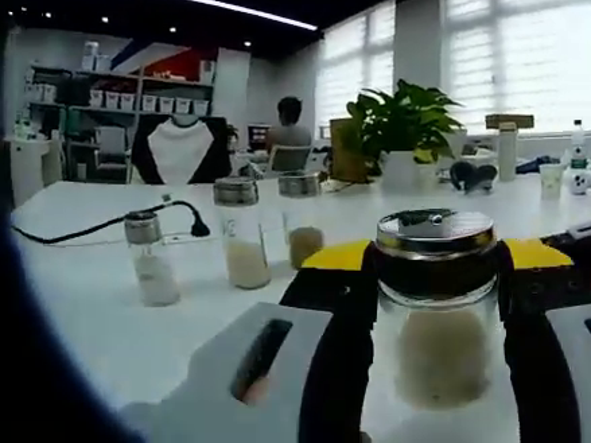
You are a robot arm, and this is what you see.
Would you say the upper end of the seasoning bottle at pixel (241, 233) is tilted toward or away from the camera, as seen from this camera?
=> Toward
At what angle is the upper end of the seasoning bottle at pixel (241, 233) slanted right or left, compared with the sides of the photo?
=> 10 degrees left
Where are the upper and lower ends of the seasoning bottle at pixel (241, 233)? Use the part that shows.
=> (234, 176) and (253, 288)
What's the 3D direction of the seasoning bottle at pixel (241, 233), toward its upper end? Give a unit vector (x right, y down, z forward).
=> [-0.08, -0.96, -0.28]
